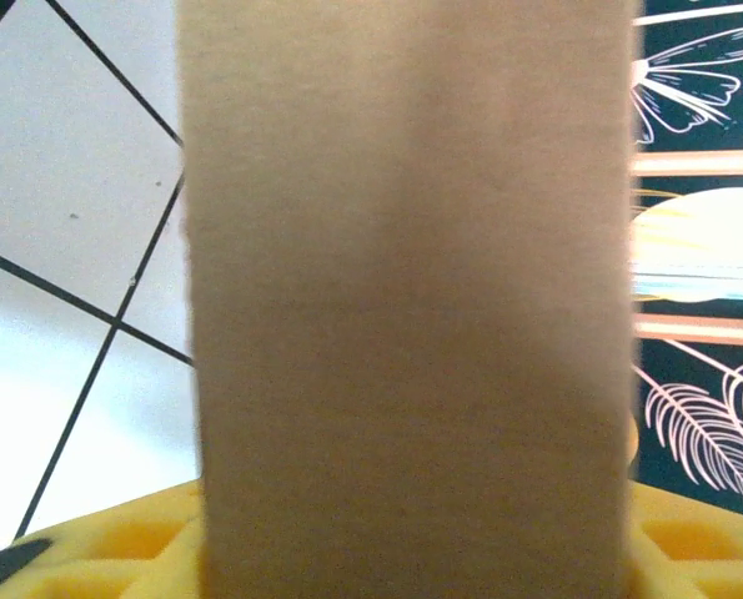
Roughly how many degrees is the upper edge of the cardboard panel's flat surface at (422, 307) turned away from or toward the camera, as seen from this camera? toward by 5°
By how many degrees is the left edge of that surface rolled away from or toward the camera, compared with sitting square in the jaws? 0°
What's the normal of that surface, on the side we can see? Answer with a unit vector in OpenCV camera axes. [-0.06, 0.07, -1.00]
